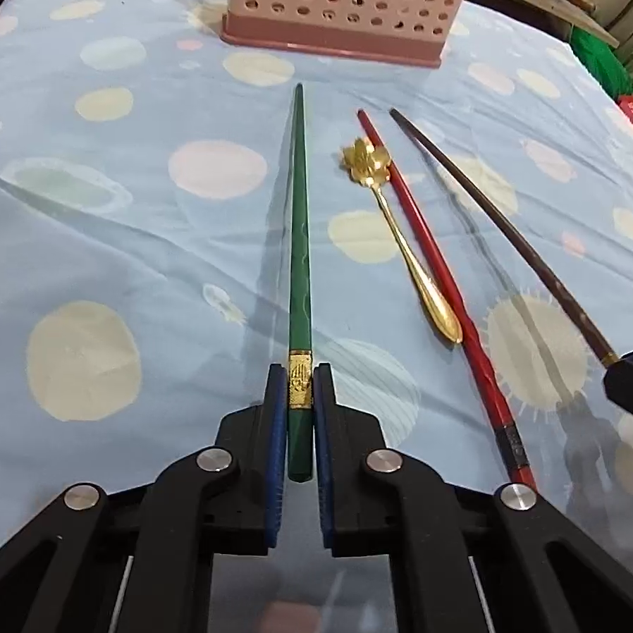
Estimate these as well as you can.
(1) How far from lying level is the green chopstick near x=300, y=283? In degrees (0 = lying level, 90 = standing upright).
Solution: 11 degrees
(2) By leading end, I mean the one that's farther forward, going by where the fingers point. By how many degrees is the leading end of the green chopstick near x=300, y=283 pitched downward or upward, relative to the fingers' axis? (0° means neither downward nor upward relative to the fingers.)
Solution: Up by 28 degrees
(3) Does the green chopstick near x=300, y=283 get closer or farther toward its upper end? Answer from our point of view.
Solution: Farther
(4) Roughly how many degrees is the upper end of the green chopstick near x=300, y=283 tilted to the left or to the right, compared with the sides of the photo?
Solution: Left by 1 degree
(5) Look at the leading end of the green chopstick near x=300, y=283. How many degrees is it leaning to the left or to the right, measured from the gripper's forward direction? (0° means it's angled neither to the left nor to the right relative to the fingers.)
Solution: 0 degrees
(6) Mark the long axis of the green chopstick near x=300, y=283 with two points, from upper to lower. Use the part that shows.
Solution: x=298, y=84 and x=301, y=481
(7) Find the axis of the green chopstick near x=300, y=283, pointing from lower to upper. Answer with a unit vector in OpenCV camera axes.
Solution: [-0.03, -0.77, 0.63]
